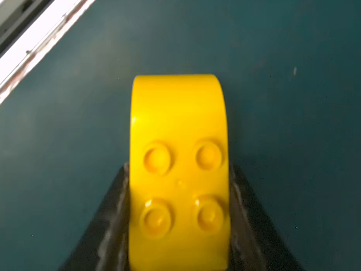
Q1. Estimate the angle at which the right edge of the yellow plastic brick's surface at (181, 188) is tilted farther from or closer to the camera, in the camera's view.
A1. 6 degrees farther from the camera

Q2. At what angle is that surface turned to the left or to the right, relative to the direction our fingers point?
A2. 5 degrees to the right

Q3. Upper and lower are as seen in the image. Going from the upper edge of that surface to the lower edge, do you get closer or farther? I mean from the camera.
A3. Farther

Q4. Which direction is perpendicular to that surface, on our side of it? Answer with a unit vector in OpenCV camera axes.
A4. [0.10, 0.14, -0.98]

